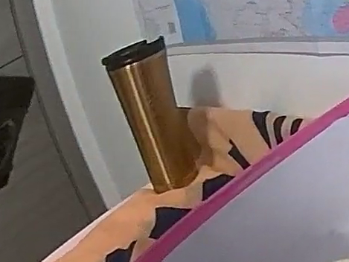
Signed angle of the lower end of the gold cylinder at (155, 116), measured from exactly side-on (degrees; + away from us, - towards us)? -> 18
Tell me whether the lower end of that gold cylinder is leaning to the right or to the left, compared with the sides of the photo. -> To the right
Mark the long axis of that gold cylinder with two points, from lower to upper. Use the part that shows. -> (184, 186) and (130, 44)
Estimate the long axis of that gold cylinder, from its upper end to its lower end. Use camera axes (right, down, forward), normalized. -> (0.36, 0.86, 0.35)
